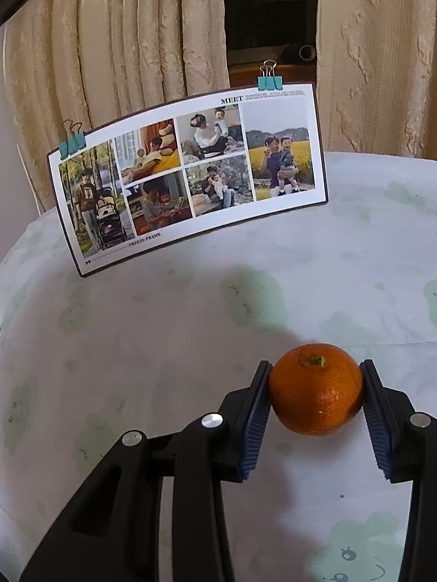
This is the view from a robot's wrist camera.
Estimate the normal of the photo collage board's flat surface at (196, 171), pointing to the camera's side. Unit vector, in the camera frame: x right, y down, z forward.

[0.10, 0.42, -0.90]

